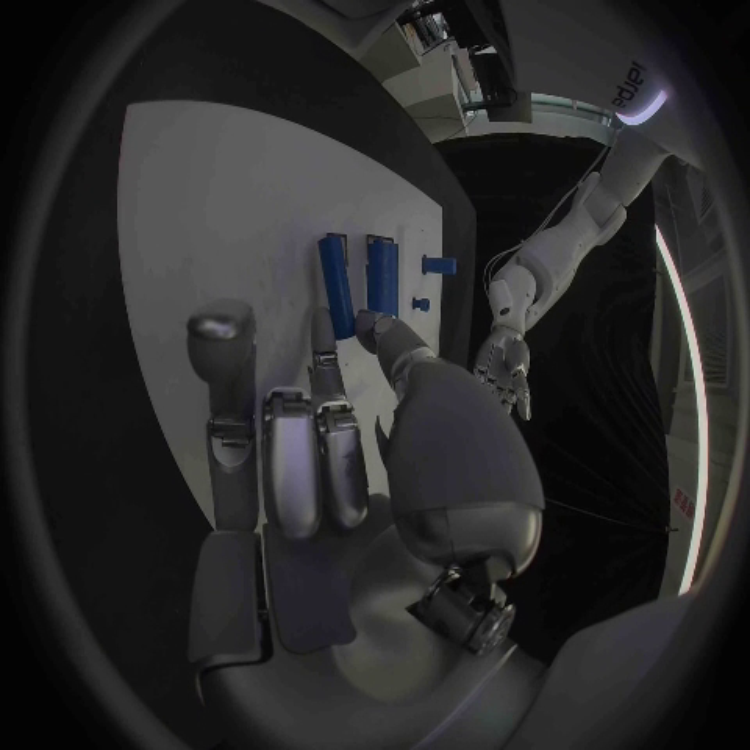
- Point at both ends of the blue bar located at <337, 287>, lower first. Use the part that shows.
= <345, 338> and <329, 236>
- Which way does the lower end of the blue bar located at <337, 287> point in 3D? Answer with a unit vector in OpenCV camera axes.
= [0.15, 0.92, 0.36]
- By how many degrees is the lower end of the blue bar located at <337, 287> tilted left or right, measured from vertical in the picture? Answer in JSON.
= {"direction": "right", "degrees": 9}
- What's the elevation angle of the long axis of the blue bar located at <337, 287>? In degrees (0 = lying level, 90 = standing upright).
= 6°
